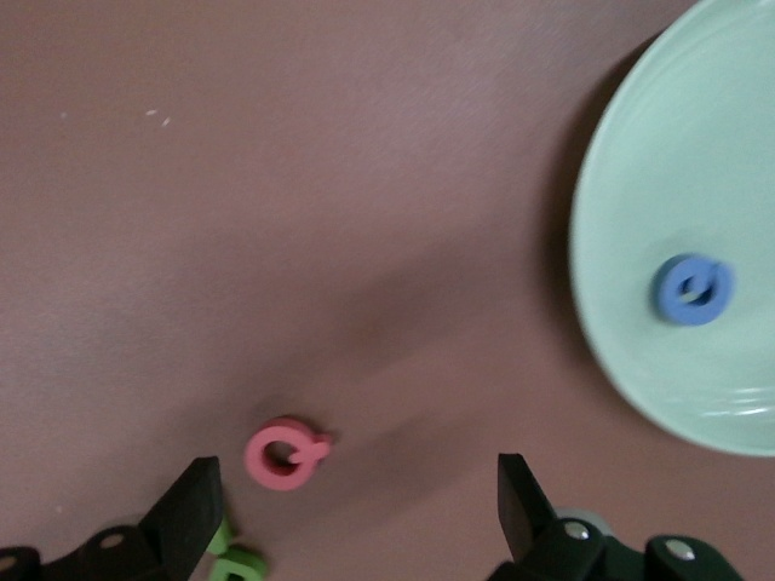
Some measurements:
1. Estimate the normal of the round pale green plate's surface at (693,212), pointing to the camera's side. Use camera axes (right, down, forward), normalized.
(0.05, 0.17, -0.98)
